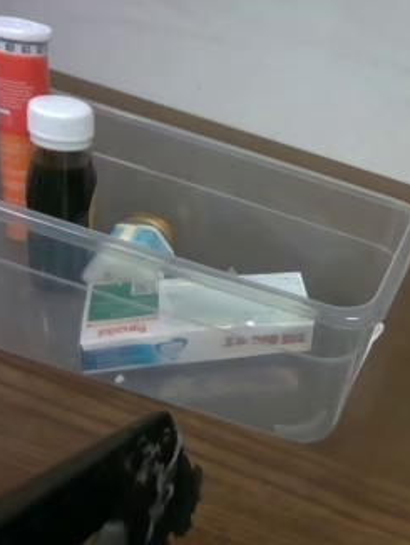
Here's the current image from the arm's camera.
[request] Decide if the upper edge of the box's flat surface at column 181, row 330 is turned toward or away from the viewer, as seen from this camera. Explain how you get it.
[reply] Normal (right, down, forward): x=-0.47, y=0.55, z=-0.69
Result: Toward the viewer.
